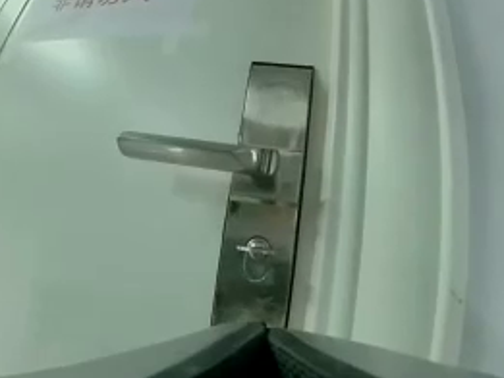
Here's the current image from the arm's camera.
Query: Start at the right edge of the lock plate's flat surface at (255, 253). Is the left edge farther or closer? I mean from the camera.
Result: farther
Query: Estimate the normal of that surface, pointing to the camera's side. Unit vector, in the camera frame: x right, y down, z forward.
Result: x=-0.17, y=-0.24, z=-0.96
